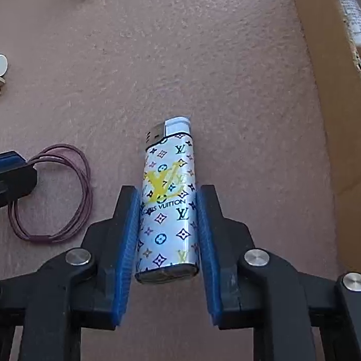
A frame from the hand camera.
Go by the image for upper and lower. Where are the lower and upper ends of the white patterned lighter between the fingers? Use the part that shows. [162, 283] and [174, 116]
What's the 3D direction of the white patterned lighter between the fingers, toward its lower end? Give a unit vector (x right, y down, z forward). [-0.03, 0.82, -0.57]
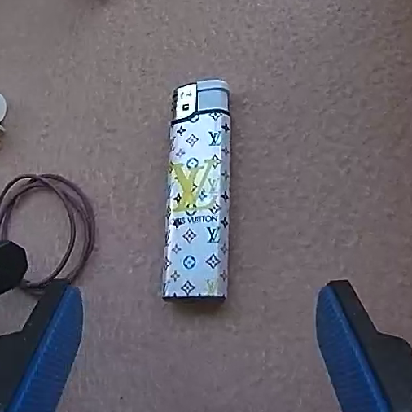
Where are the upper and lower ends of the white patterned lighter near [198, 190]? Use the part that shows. [204, 78] and [192, 302]
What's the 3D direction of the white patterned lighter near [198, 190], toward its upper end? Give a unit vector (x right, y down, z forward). [0.04, -0.96, 0.28]
